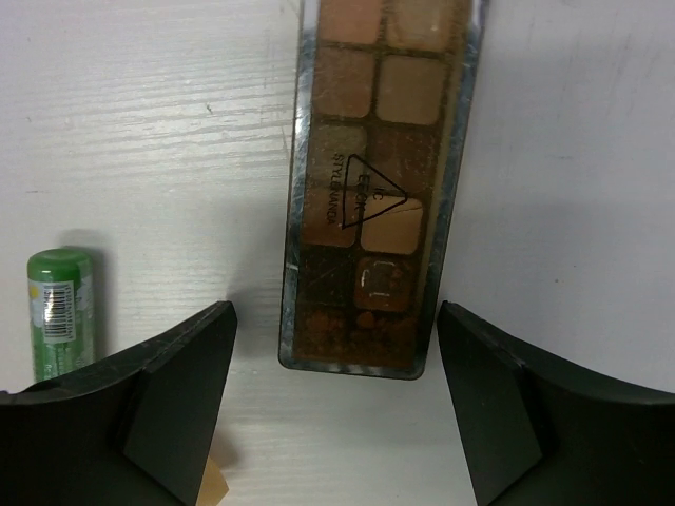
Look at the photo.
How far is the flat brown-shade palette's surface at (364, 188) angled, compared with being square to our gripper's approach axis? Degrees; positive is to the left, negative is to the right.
-1
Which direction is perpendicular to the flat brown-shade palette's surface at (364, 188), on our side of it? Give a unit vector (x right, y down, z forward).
[0.01, 0.28, -0.96]
